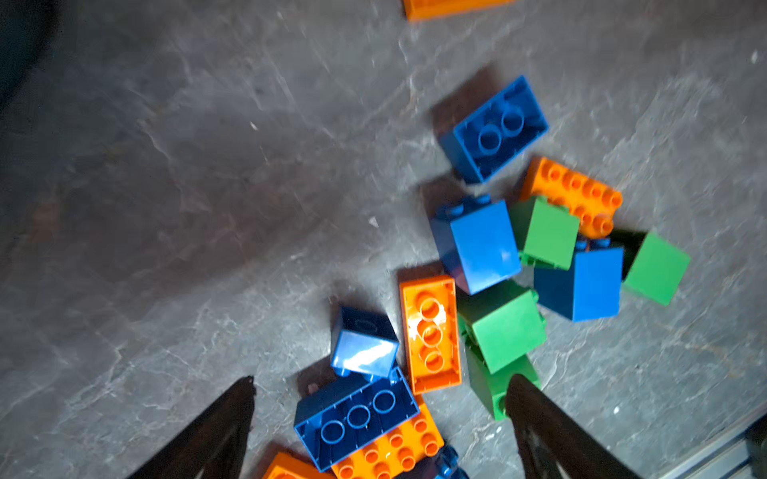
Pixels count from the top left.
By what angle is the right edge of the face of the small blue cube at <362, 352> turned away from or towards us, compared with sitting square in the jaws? away from us by 10 degrees
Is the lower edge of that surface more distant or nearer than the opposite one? more distant
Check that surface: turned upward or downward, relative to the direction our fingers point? upward
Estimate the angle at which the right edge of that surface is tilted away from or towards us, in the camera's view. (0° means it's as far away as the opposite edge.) away from us by 8 degrees
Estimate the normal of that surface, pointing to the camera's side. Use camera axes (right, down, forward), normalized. x=0.19, y=0.18, z=-0.97
